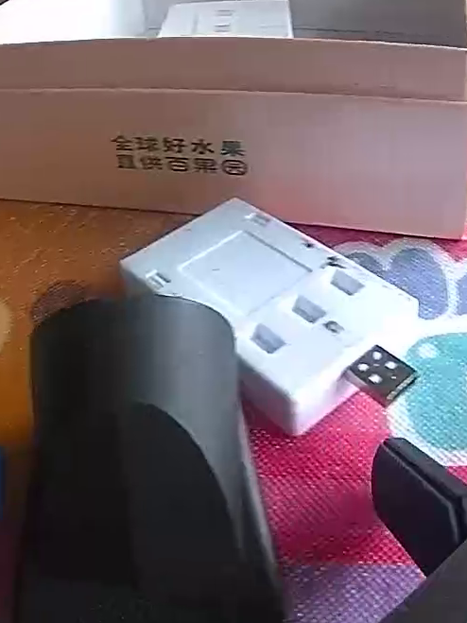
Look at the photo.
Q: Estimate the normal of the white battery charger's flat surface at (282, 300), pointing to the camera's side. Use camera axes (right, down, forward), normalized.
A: [-0.08, -0.72, -0.68]
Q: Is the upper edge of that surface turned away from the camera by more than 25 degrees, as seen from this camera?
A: Yes
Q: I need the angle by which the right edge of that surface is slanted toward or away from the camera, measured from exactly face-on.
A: Toward the camera by 3 degrees
